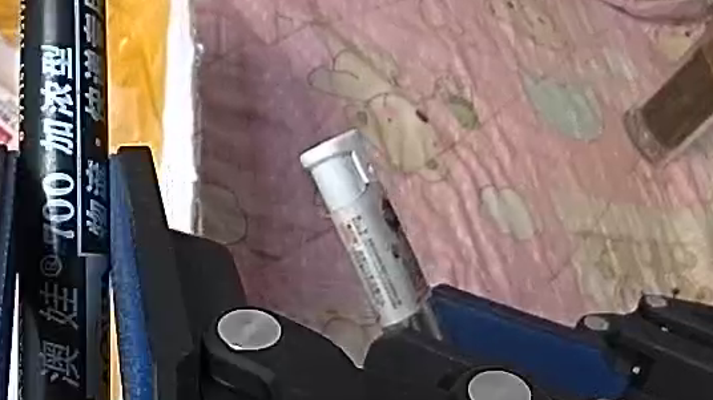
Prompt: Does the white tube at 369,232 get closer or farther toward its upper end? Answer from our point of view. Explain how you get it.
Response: Ends: upper 328,138; lower 409,326
Axis, lower to upper (right, down, forward): [-0.41, -0.90, -0.11]
Result: closer

